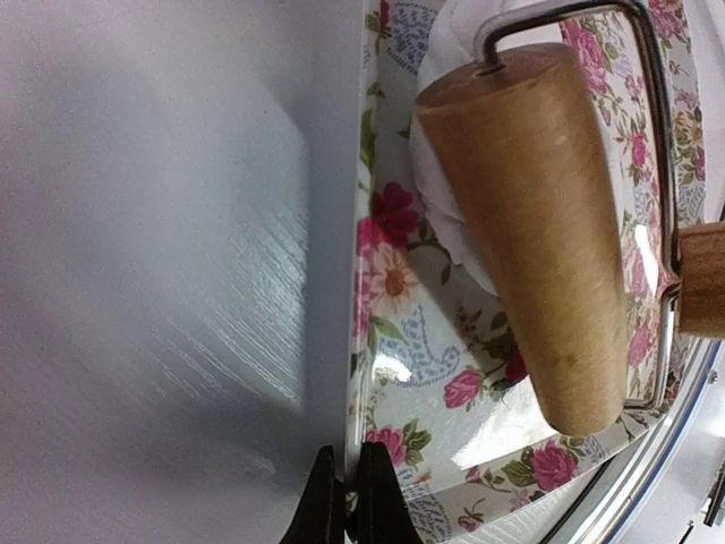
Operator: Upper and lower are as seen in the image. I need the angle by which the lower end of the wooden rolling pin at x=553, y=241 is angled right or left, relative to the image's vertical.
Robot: Right by 15 degrees.
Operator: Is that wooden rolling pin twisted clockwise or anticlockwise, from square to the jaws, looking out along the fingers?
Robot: Anticlockwise.
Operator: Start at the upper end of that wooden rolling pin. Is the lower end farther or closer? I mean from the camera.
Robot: Farther.
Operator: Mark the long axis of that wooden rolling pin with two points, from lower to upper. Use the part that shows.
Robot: x=588, y=434 and x=488, y=56
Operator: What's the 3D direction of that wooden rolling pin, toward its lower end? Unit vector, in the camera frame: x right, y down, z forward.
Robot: (0.49, 0.72, 0.50)
